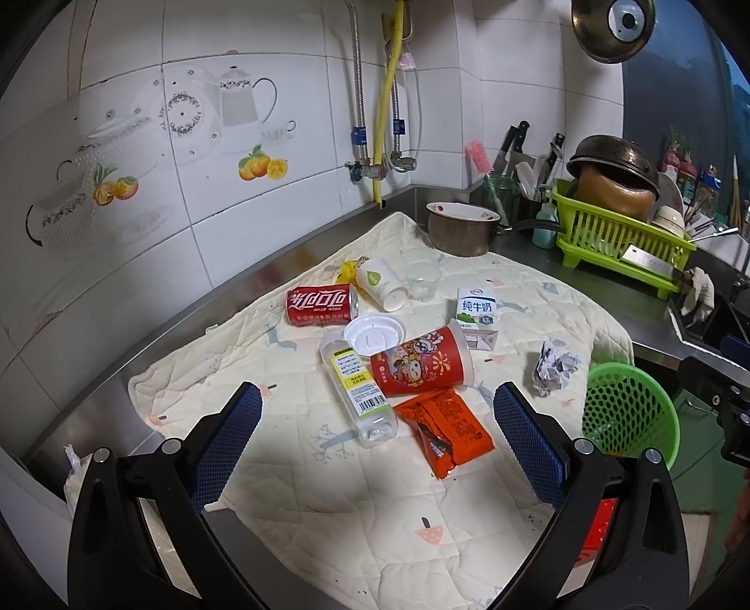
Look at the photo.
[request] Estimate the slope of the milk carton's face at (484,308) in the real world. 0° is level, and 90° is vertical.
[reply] 2°.
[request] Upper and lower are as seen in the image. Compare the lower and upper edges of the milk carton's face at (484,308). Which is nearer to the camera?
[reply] The lower edge.
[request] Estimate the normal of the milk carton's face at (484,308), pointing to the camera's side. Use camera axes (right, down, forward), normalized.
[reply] [-0.09, -0.80, -0.60]
